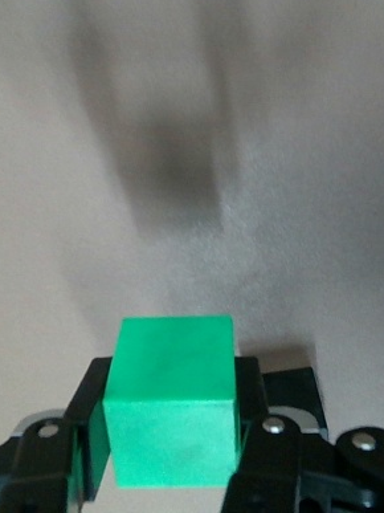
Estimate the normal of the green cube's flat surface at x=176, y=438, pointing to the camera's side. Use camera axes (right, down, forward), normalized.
(-0.07, 0.49, -0.87)
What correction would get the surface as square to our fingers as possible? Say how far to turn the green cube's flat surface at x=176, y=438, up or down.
turn it up by 16°
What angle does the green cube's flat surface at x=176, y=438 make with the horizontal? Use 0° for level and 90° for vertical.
5°
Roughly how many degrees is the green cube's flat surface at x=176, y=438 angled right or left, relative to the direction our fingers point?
left by 3°
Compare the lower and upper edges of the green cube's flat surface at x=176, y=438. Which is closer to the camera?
the upper edge
